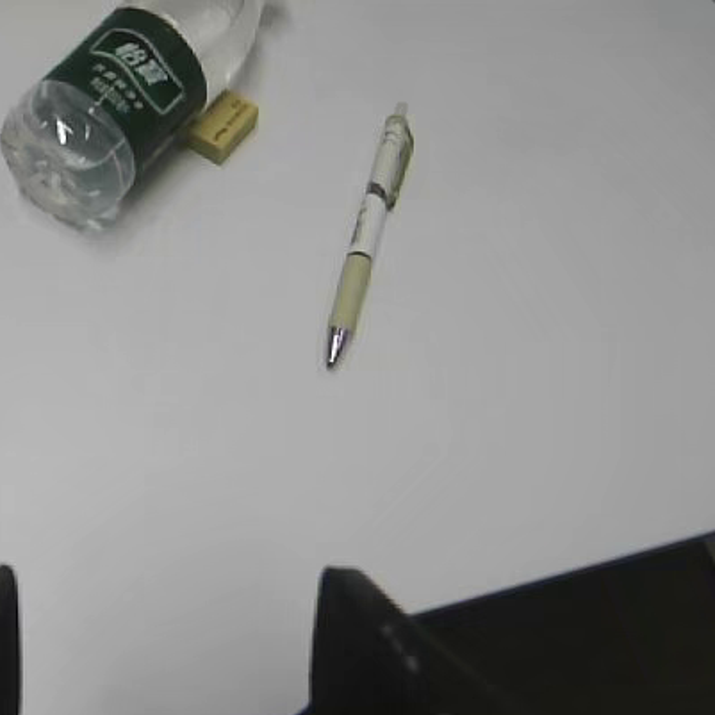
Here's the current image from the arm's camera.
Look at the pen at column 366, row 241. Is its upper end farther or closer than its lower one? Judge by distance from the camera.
farther

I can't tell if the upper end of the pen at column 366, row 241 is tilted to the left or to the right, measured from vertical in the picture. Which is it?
right

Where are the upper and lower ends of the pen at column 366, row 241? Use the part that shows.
column 407, row 104 and column 328, row 368

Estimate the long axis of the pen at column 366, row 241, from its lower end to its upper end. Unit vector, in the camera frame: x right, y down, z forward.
[0.22, -0.82, 0.53]

